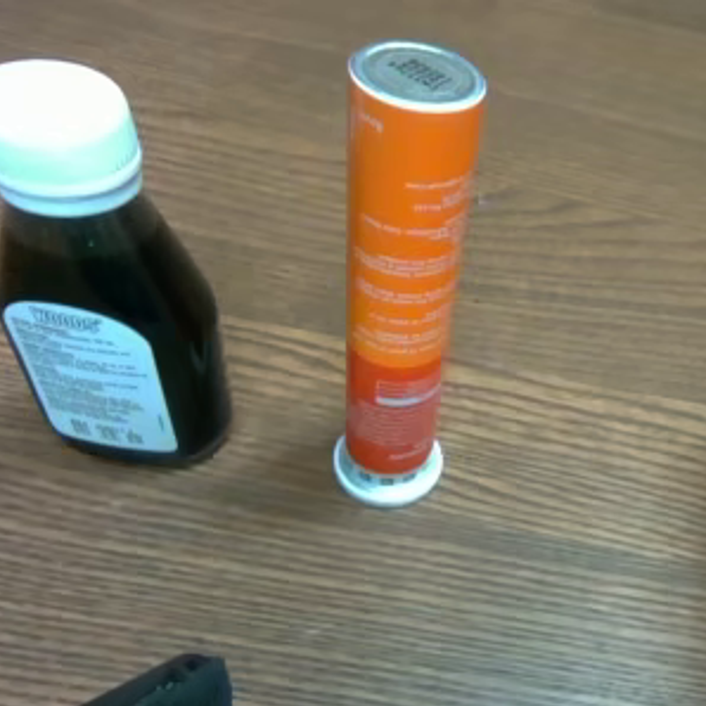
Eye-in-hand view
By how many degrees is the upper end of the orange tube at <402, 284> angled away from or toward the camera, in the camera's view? toward by 45 degrees
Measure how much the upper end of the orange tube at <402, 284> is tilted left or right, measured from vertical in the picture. right by 4 degrees
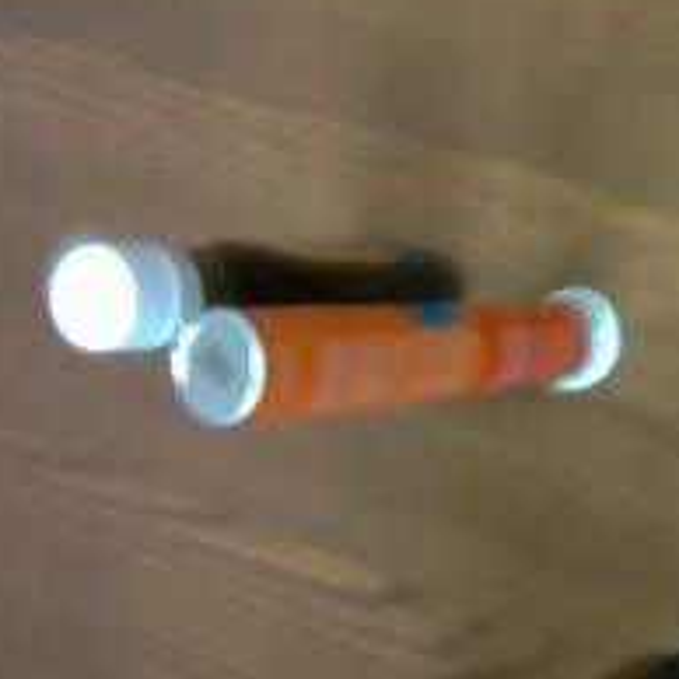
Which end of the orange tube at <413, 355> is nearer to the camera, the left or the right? left
